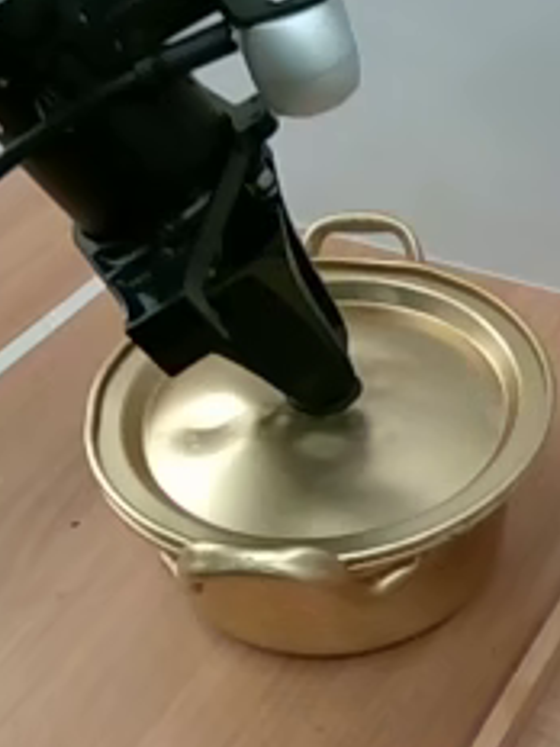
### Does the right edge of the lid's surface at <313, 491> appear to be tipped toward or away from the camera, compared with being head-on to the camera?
toward

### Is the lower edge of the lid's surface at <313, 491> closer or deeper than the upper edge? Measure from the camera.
closer

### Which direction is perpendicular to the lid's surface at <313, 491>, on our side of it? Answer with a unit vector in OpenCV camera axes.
x=-0.13, y=-0.79, z=-0.60

